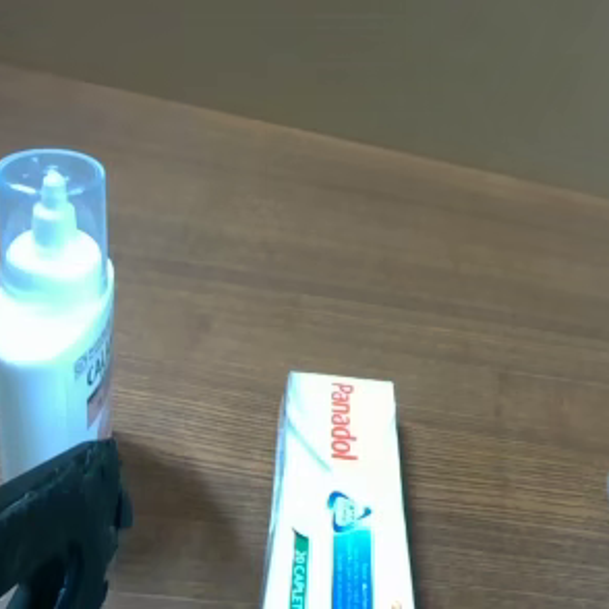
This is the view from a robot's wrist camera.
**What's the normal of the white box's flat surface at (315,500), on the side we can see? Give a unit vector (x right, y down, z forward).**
x=0.15, y=-0.79, z=-0.59

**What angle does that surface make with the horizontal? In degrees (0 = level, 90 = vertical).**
1 deg

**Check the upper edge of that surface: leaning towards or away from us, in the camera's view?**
Away from us

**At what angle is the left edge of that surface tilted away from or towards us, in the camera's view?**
Towards us by 10 deg

